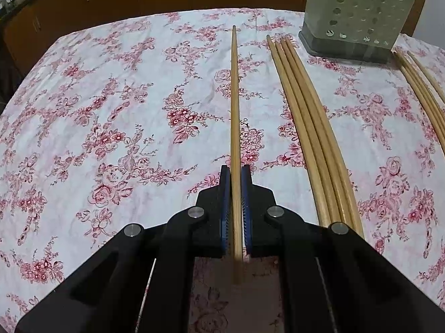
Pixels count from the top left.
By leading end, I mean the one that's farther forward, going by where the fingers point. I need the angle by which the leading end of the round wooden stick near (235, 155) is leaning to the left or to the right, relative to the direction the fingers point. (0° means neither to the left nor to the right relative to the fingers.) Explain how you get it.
Ends: upper (234, 25); lower (237, 283)
Axis, lower to upper (right, down, forward): x=0.03, y=-0.87, z=0.49
Fingers: x=0.05, y=-0.47, z=0.88
Result: 0°

